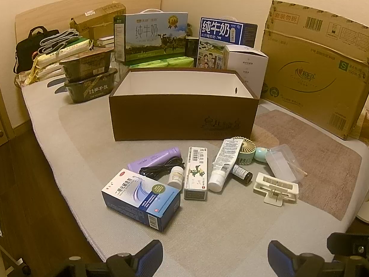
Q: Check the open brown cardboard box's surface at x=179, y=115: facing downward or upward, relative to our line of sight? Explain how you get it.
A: Normal (right, down, forward): x=0.03, y=0.54, z=-0.84
Result: down
